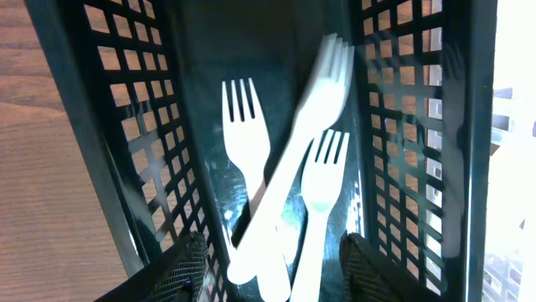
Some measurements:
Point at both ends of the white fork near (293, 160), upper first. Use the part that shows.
(350, 41) and (236, 278)

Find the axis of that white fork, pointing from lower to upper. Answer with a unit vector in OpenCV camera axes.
(0.40, -0.88, -0.24)

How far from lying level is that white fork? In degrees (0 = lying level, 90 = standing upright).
0°

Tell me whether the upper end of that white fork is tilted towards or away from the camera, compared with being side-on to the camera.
Towards

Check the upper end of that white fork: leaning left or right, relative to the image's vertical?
Right

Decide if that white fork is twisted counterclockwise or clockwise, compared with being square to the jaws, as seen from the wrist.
Clockwise

